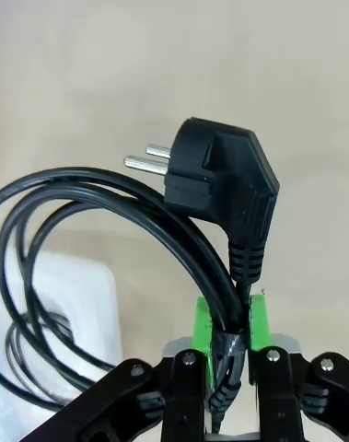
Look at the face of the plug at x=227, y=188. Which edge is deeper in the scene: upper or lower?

The lower edge

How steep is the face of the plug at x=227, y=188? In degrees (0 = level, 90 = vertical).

12°

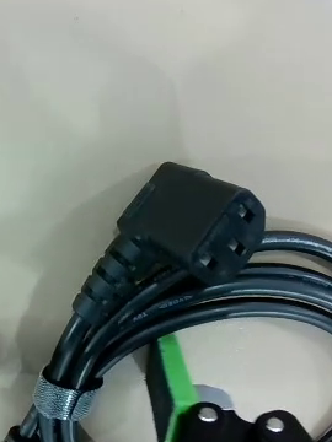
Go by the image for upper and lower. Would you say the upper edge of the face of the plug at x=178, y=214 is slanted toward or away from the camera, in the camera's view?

Away from the camera

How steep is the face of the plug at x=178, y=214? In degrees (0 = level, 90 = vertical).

72°

